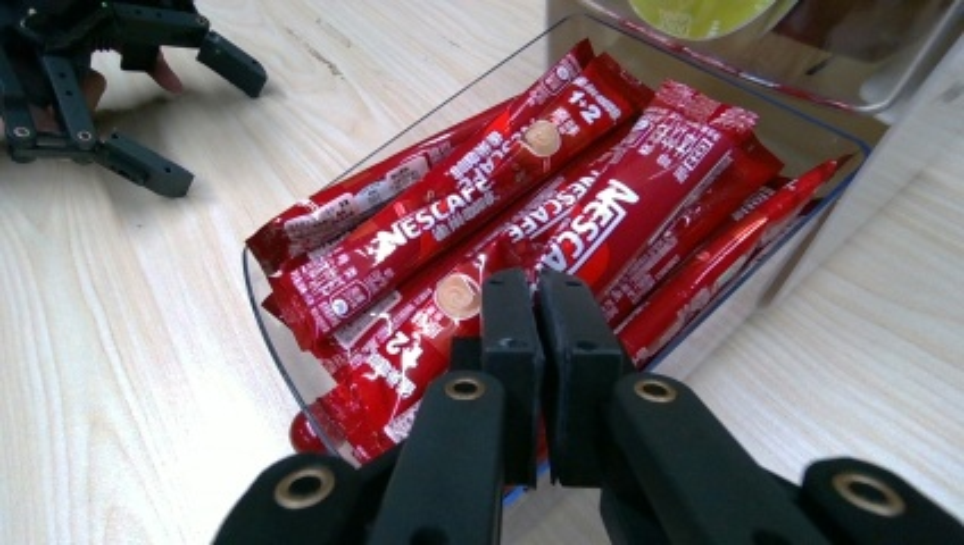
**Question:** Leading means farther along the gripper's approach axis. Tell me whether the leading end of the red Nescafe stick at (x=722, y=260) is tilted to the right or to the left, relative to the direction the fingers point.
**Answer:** Right

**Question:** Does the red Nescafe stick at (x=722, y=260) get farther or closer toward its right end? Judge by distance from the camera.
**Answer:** Farther

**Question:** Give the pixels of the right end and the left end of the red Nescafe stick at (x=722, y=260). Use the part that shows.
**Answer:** (x=840, y=153) and (x=622, y=351)

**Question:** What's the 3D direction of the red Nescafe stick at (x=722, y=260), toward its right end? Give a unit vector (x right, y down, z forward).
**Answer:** x=0.76, y=-0.63, z=0.14

